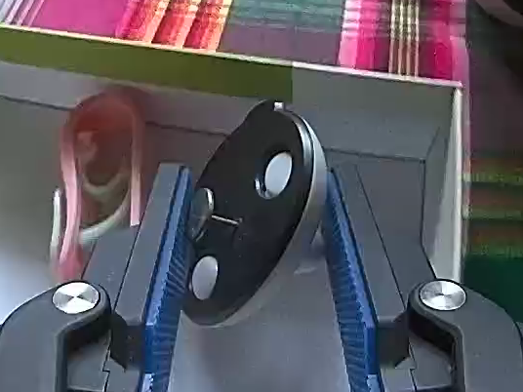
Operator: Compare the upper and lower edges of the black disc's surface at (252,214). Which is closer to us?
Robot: lower
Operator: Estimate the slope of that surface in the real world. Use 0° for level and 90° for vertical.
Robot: 42°
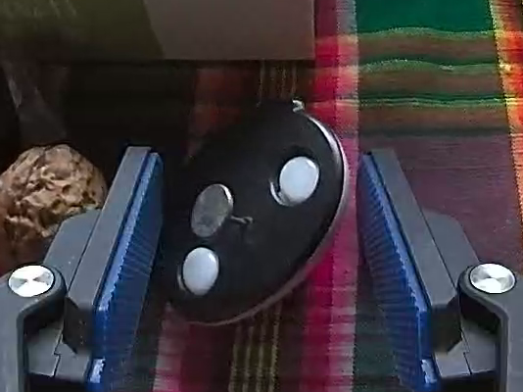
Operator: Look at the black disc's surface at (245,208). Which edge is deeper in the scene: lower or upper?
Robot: upper
